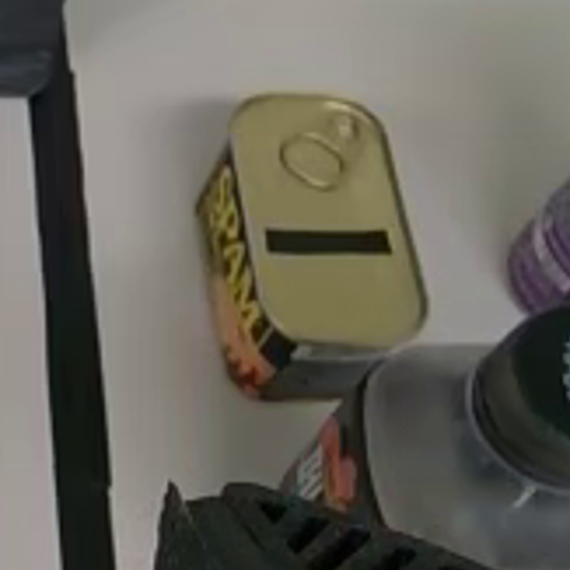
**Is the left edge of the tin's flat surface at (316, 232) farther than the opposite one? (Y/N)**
N

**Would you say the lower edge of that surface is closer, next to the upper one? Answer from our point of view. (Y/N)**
Y

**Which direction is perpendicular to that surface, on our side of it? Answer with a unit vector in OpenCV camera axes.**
x=0.34, y=-0.51, z=-0.79

